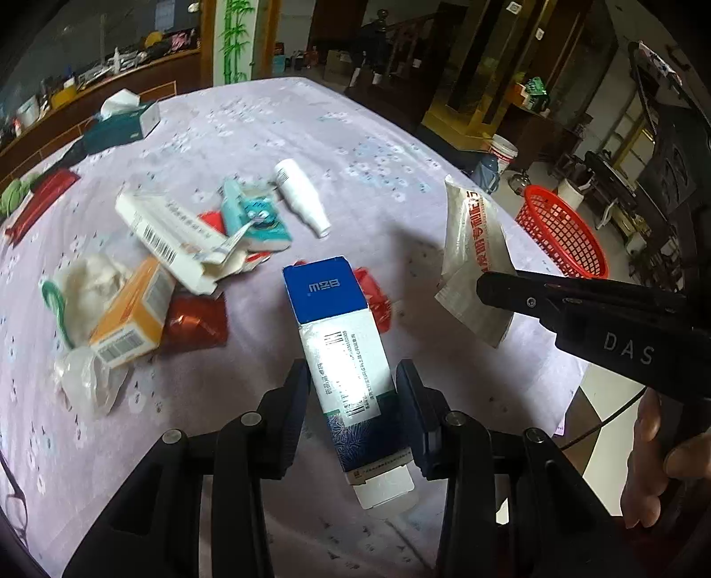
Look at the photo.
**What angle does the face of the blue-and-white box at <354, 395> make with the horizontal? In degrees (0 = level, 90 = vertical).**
16°

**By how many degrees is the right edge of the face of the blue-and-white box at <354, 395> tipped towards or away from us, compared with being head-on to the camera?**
13° away

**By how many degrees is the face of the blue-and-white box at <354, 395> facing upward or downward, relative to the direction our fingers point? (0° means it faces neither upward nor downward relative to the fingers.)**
31° up

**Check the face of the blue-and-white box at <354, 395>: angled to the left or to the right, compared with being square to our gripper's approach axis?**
right

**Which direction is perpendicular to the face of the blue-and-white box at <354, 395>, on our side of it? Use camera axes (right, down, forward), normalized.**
[0.23, -0.29, -0.93]

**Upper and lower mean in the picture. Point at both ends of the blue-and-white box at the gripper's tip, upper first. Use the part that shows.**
<320, 256> and <387, 503>

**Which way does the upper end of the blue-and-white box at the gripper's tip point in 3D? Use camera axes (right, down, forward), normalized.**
[-0.26, -0.93, 0.26]

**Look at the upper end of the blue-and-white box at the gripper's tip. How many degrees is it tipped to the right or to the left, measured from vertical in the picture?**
15° left

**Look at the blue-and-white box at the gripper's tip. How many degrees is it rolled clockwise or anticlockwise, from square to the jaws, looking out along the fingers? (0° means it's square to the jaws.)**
17° anticlockwise

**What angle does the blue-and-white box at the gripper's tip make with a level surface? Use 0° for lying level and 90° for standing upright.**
14°

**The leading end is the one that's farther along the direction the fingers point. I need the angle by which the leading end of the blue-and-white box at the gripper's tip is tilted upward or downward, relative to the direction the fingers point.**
60° up

